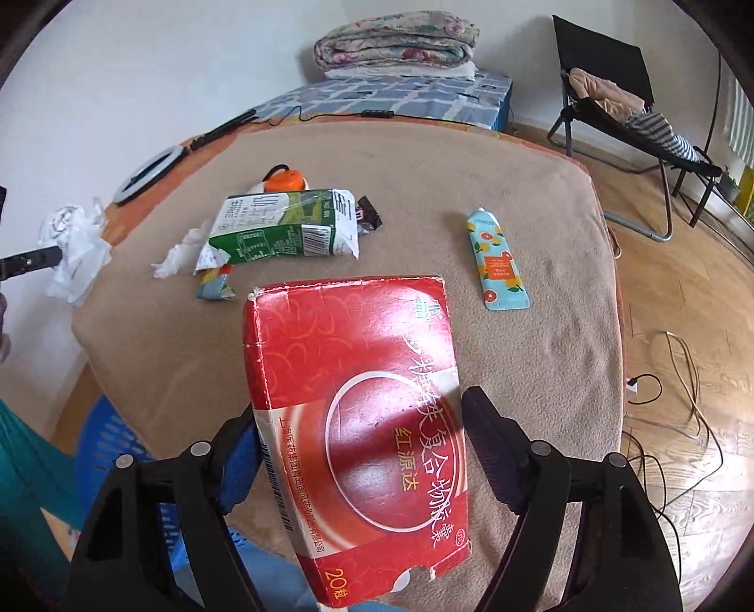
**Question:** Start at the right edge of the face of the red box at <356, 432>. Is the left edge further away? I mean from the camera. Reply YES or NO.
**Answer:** NO

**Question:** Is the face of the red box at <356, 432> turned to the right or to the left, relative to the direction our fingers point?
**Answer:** right

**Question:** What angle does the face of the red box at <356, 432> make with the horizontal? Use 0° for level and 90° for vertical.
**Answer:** 39 deg

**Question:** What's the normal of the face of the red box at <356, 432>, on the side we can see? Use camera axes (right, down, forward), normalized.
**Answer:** (0.42, -0.15, -0.90)

